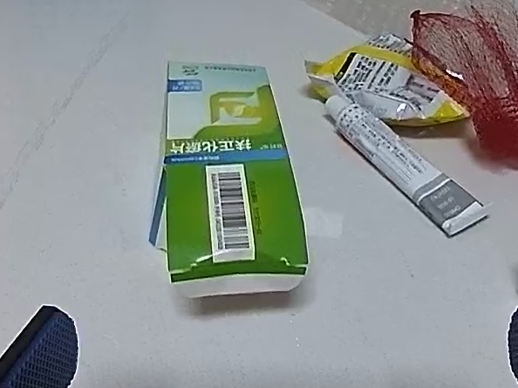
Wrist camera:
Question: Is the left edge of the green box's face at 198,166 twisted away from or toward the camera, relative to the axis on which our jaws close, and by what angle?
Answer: 5° toward

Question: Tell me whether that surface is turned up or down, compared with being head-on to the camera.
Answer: Up

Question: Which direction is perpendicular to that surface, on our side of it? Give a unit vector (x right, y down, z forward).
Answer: (0.06, -0.70, -0.71)

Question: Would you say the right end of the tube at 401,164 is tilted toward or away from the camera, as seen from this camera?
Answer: Toward

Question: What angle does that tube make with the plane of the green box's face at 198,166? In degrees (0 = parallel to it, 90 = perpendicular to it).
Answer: 2°

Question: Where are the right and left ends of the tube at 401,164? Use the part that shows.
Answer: 475,229 and 326,100

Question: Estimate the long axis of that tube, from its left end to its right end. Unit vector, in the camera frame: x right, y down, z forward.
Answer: (0.58, 0.63, -0.51)

